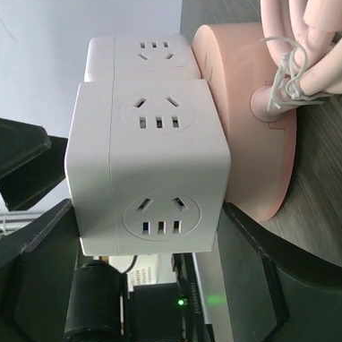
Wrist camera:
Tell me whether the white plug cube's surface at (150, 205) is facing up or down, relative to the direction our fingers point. Up.
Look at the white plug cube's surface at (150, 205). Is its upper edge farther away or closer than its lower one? Closer.
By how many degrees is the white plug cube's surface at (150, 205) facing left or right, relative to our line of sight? Right by 5°.
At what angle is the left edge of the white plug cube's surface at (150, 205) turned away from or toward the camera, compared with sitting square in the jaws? Toward the camera by 4°.
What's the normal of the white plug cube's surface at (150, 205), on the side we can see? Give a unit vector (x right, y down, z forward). [0.11, 0.62, -0.77]
